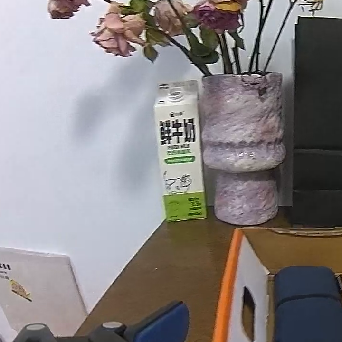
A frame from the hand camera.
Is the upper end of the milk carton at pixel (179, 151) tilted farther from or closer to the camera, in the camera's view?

closer

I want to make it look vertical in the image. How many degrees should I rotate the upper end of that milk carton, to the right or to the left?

turn it right by 6 deg

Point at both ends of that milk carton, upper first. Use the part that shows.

(173, 81) and (188, 220)

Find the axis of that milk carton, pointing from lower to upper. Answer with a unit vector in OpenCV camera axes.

(-0.14, -0.97, -0.22)

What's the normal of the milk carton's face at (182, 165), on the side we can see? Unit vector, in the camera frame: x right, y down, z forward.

(-0.13, 0.25, -0.96)

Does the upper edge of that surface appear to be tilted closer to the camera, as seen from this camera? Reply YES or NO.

YES

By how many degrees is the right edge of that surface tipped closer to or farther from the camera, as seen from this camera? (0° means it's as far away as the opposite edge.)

closer by 6 deg

